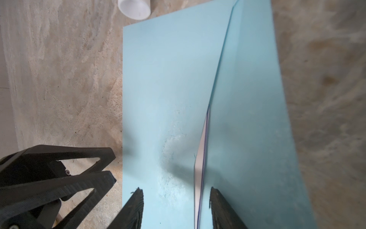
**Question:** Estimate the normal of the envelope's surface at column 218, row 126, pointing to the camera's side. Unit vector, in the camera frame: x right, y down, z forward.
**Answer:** (-0.45, 0.06, -0.89)

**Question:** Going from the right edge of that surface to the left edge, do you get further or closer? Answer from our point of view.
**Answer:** further

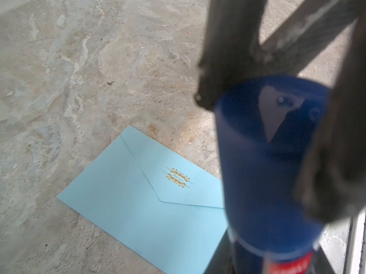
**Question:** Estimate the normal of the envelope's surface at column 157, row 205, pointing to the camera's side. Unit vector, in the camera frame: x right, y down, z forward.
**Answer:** (-0.20, -0.44, -0.88)

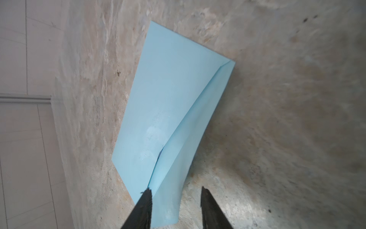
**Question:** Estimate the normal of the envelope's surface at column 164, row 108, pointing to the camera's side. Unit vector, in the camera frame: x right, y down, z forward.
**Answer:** (-0.60, 0.01, -0.80)

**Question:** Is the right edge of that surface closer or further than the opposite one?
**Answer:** closer

